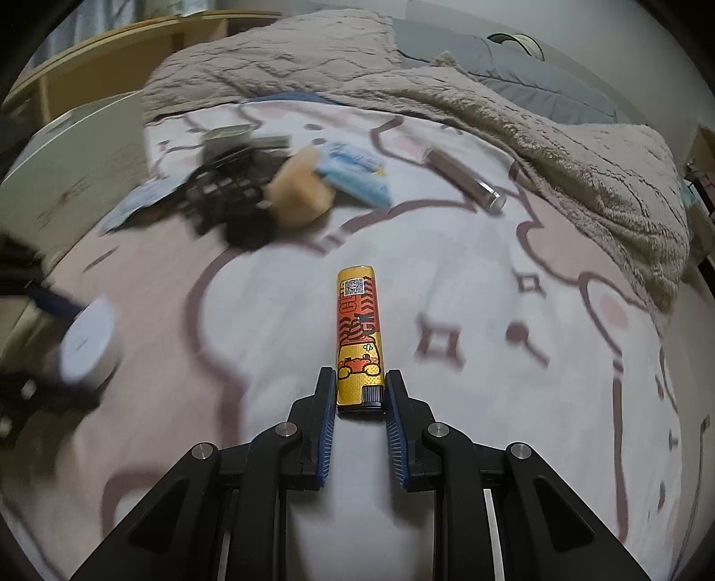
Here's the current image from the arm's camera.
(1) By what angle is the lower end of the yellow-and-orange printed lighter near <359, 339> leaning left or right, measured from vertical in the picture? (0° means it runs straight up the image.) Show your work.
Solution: Ends: lower <361, 413>; upper <357, 266>
Result: 1° right
